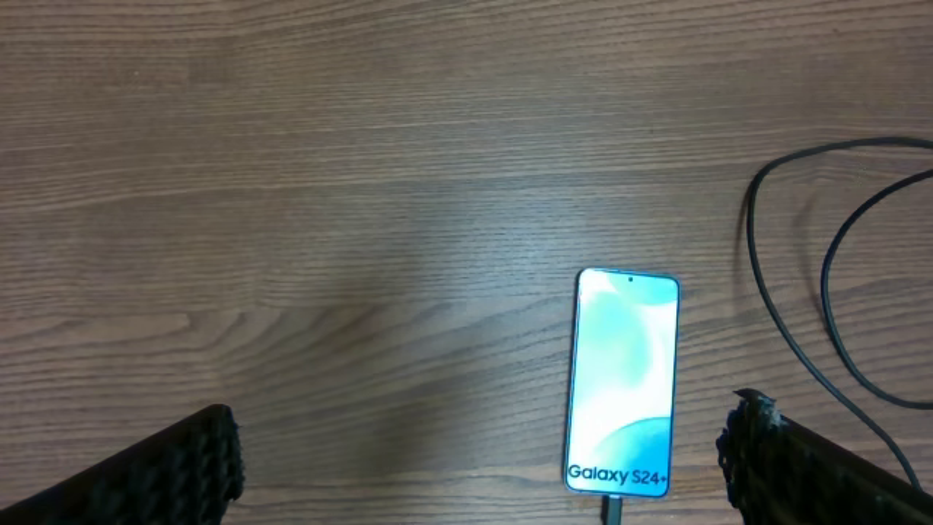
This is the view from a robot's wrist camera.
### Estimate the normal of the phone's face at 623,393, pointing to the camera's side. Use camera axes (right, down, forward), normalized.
[0.02, -0.10, -0.99]

